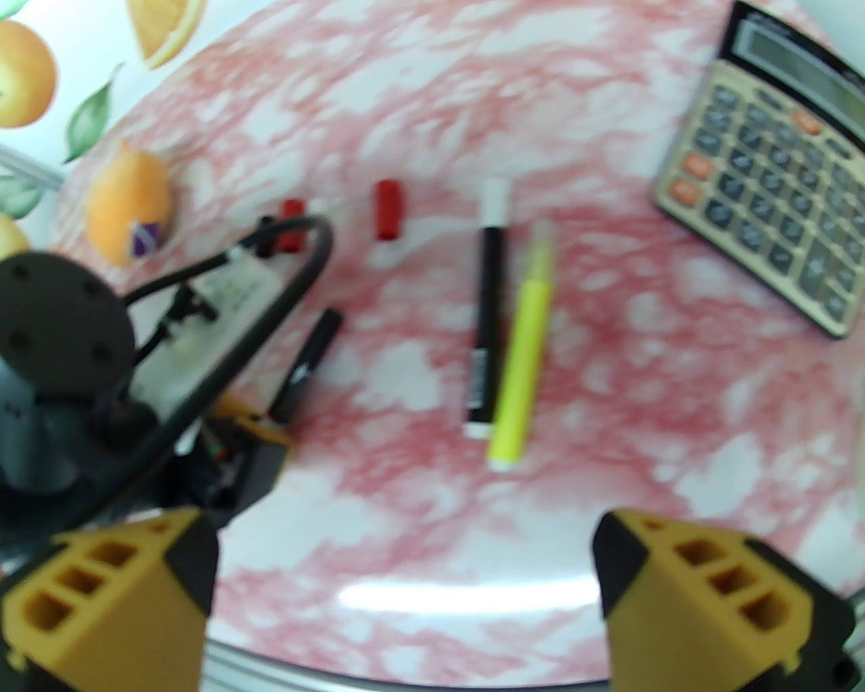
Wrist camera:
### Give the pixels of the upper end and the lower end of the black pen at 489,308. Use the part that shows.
496,178 and 478,438

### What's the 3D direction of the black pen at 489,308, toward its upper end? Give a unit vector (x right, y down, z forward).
(0.10, -0.98, 0.15)

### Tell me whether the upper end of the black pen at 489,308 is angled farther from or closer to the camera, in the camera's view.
farther from the camera

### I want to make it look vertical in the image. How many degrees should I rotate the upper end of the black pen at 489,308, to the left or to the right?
turn it 4° to the left

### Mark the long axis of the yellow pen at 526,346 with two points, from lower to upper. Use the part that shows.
500,471 and 546,220

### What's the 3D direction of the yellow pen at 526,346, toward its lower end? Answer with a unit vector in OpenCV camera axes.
(-0.21, 0.97, -0.10)

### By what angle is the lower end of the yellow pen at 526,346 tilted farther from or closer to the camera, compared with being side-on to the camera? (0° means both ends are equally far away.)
9° closer to the camera

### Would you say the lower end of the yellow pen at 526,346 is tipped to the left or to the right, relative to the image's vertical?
to the left

